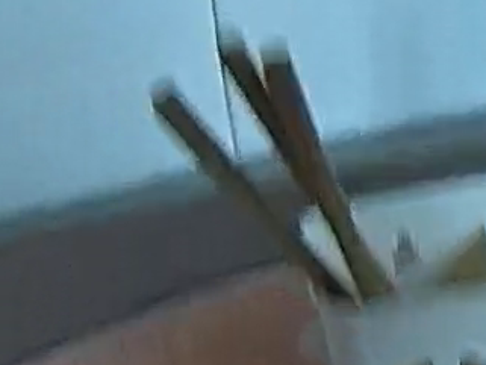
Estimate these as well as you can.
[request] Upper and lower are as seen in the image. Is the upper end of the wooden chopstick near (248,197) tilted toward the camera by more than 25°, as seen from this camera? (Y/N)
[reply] Y
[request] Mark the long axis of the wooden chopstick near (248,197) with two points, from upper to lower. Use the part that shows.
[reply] (153,88) and (347,303)
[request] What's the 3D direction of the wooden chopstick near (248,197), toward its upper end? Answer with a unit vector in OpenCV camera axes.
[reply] x=-0.53, y=-0.57, z=-0.63
